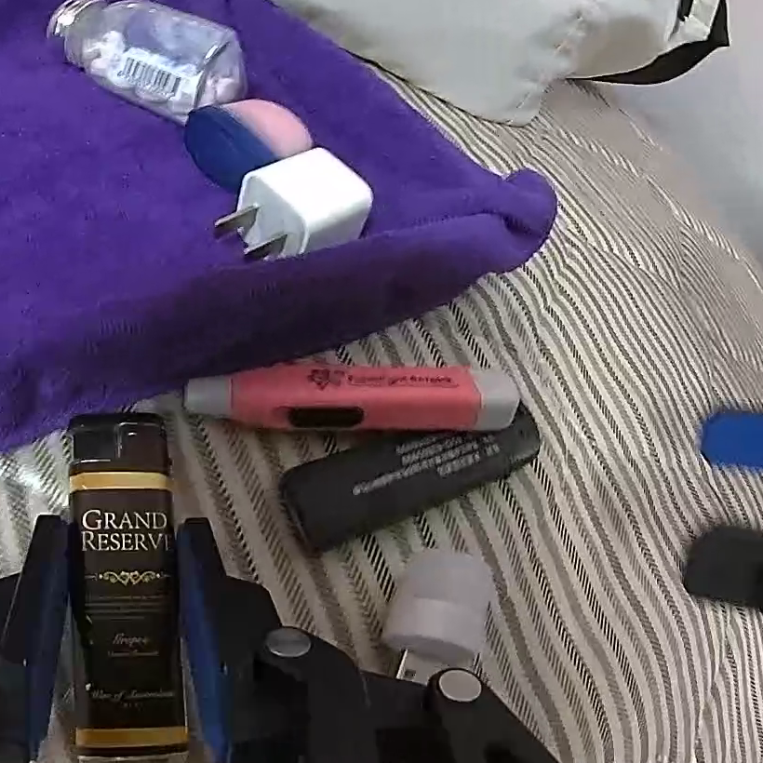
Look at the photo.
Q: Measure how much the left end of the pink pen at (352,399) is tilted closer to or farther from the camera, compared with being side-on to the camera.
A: 15° closer to the camera
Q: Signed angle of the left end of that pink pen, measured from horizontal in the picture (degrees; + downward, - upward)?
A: 0
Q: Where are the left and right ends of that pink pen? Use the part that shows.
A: (184,397) and (518,399)
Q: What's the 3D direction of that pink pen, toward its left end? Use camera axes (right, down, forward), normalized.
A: [-0.96, -0.01, -0.29]
